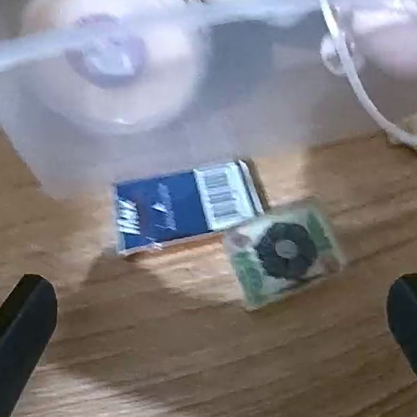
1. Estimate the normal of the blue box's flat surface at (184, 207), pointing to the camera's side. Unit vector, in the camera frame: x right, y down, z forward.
(-0.01, -0.48, -0.87)
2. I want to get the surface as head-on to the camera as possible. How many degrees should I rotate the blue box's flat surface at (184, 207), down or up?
turn it 29° down
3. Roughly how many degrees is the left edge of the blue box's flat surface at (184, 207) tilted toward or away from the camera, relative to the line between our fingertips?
0°
